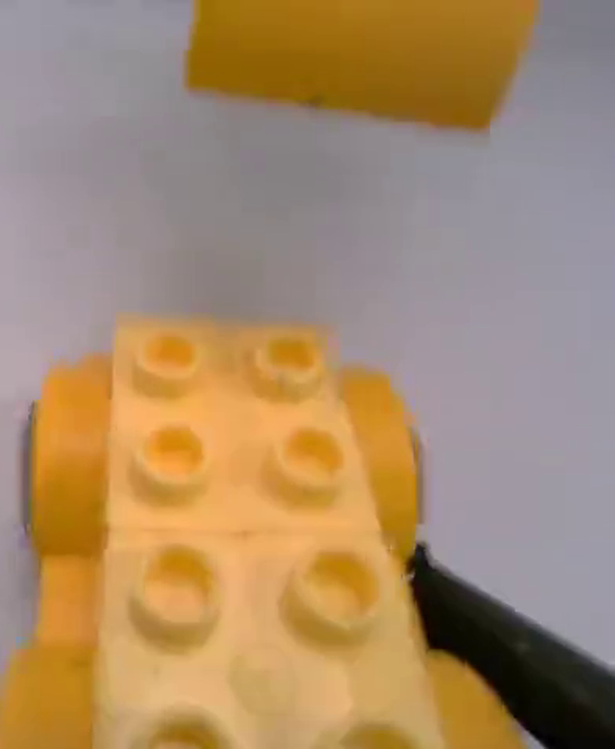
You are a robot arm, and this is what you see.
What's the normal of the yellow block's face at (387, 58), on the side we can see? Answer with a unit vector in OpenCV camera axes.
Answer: x=0.13, y=0.66, z=-0.74
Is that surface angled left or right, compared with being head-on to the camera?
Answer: Right
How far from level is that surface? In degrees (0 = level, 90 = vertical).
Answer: 84 deg
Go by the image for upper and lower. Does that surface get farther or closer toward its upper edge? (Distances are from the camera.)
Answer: Closer
